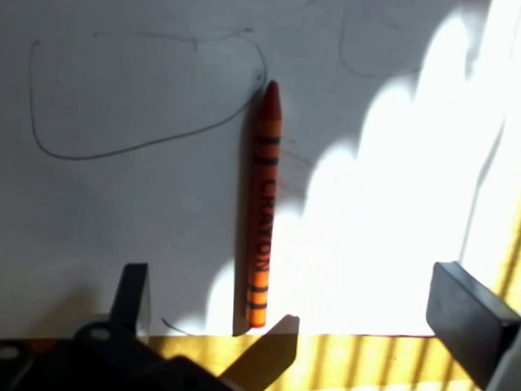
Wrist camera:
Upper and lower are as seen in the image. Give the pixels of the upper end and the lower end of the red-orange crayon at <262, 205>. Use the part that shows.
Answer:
<271, 81> and <254, 327>
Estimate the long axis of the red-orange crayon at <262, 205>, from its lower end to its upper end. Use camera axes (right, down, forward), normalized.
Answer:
(0.06, -0.94, -0.35)
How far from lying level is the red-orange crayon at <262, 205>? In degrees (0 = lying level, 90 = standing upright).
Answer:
4 deg
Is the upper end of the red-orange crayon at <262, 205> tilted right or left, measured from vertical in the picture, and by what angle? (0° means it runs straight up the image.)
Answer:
4 deg right
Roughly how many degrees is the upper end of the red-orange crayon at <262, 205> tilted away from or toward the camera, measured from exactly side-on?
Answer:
23 deg toward
